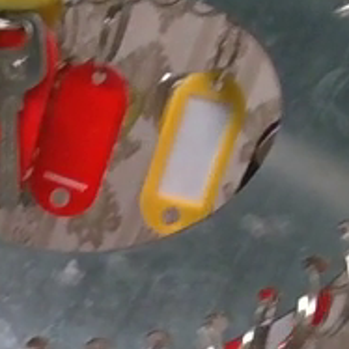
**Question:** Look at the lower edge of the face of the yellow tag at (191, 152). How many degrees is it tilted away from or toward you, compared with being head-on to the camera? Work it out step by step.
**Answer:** Normal (right, down, forward): [-0.28, 0.05, -0.96]
Result: Away by 1°

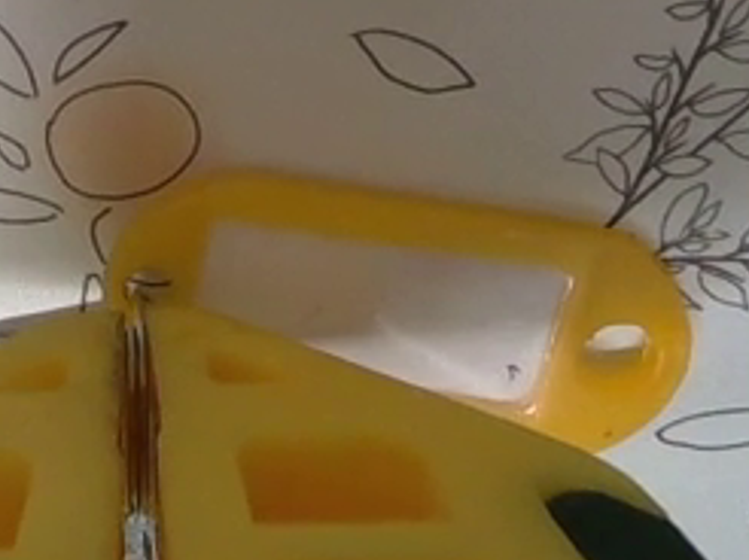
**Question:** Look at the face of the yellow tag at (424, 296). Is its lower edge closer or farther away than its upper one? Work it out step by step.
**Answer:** Normal (right, down, forward): [0.08, 0.58, -0.81]
Result: Farther away

